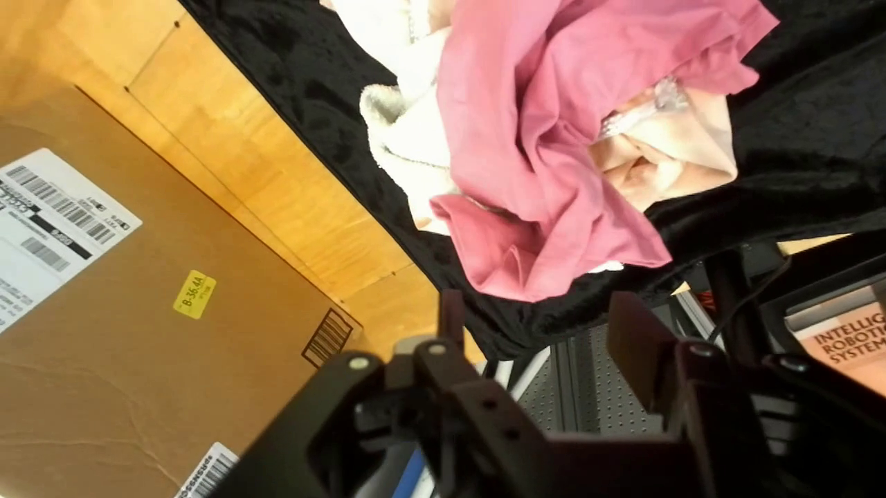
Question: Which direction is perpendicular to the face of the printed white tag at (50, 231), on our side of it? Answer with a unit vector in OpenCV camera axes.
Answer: [0.68, -0.50, -0.54]

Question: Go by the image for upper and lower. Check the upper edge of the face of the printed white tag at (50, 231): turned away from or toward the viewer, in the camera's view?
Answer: Away from the viewer

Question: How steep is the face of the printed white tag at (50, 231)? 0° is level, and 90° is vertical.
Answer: 88 deg

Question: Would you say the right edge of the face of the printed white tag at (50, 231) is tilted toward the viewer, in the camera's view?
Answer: No

